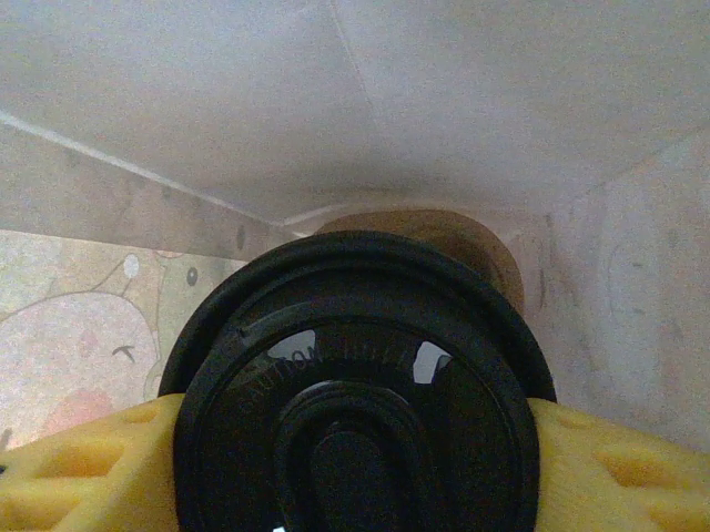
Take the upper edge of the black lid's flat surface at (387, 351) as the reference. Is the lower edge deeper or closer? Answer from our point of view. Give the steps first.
Normal (right, down, forward): x=-0.02, y=0.08, z=-1.00
Result: Deeper
